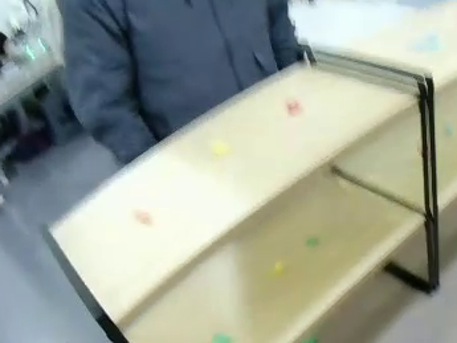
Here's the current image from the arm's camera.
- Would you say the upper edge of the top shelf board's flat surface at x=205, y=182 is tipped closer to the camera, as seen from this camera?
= No
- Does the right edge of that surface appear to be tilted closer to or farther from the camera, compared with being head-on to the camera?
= Closer
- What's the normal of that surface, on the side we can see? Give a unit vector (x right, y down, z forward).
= [-0.30, -0.79, -0.53]
